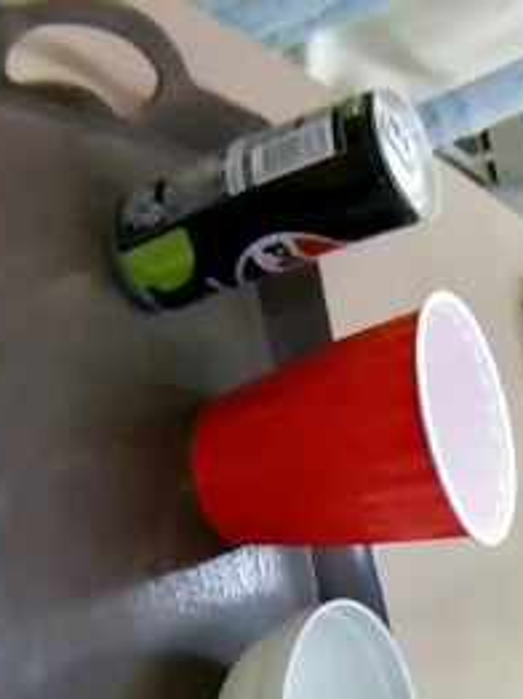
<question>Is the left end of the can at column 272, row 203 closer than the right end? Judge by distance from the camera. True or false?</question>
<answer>false</answer>
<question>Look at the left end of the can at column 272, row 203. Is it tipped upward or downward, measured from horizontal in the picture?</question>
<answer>downward</answer>
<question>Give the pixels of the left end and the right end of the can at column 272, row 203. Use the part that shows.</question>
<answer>column 115, row 264 and column 432, row 152</answer>
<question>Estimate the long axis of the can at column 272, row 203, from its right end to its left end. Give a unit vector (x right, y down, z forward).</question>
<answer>[-0.86, 0.26, 0.43]</answer>
